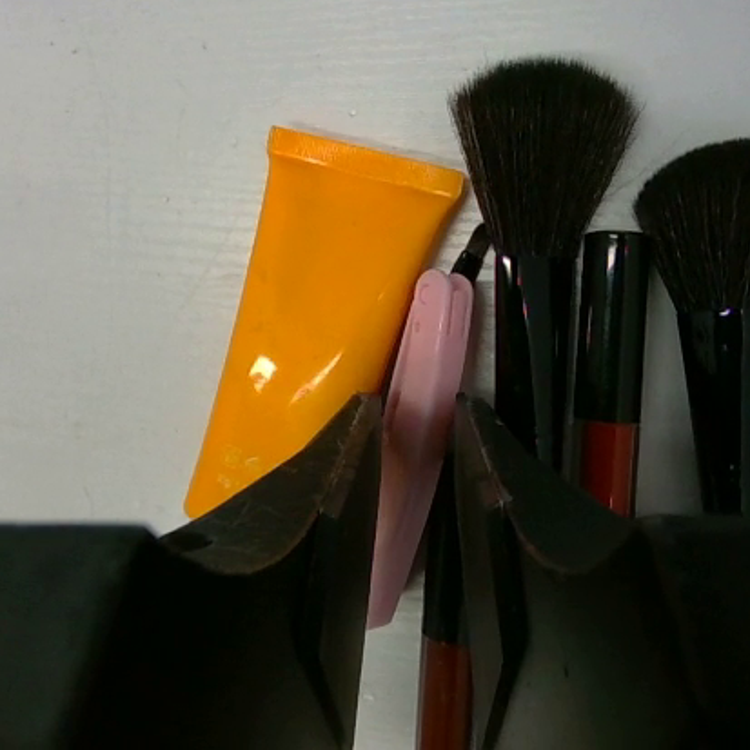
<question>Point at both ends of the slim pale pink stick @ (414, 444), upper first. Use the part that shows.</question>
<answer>(448, 271) and (377, 631)</answer>
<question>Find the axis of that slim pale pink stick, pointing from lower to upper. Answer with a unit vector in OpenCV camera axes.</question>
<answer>x=0.18, y=-0.97, z=-0.15</answer>
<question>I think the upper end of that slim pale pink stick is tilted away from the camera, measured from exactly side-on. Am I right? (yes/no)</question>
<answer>no</answer>
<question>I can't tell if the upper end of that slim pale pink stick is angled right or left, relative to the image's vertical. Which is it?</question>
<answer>right</answer>
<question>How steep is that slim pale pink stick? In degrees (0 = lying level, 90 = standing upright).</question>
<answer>1°</answer>
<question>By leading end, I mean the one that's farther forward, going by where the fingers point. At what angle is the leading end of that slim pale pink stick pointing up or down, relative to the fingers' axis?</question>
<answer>44° up</answer>
